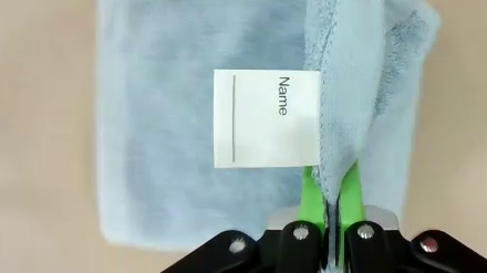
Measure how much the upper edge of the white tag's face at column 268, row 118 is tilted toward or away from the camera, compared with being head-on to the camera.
toward the camera by 6°

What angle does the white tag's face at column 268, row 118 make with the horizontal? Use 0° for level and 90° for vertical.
13°

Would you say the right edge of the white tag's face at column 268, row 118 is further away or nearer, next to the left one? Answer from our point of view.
further away

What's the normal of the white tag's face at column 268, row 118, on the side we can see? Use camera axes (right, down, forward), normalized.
[0.10, 0.14, -0.98]

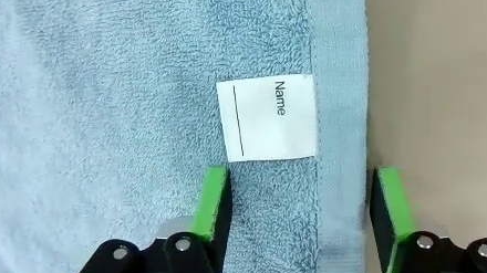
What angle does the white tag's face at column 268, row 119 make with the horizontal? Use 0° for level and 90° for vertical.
6°

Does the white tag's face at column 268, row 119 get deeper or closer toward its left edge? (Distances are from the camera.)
deeper

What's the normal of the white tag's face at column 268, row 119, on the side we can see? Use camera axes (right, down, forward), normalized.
[-0.26, 0.33, -0.91]

